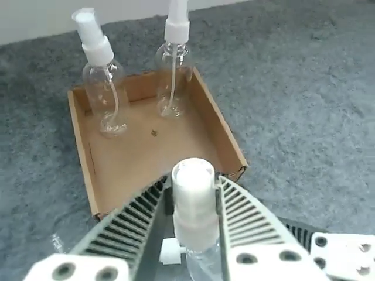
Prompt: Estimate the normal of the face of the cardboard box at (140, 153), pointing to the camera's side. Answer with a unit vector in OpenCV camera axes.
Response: x=0.05, y=-0.54, z=-0.84

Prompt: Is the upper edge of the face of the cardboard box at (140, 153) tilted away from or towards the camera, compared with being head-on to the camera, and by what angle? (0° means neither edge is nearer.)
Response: 30 deg away

